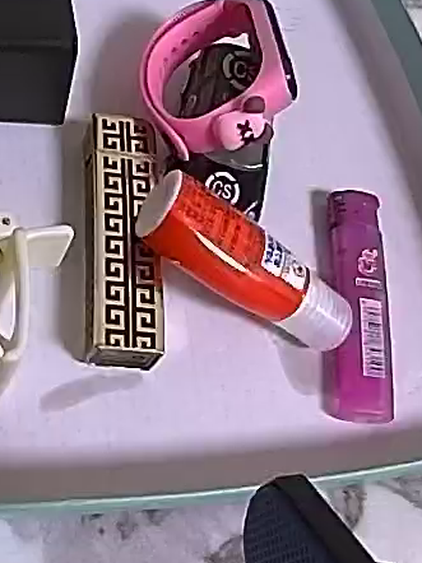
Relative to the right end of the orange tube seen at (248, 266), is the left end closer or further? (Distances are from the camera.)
Closer

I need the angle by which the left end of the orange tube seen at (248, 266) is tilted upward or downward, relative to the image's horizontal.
36 degrees up

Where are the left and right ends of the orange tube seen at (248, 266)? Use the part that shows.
(148, 195) and (345, 339)

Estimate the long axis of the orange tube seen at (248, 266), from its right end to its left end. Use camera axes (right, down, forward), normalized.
x=-0.75, y=-0.51, z=-0.43

